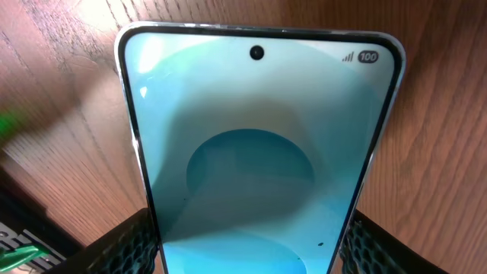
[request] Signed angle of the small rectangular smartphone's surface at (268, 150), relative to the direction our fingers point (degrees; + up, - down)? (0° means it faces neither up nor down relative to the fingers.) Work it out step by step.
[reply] Normal (right, down, forward): (-0.07, 0.47, -0.88)
Fingers: (0.01, -0.44, 0.90)
Result: -2
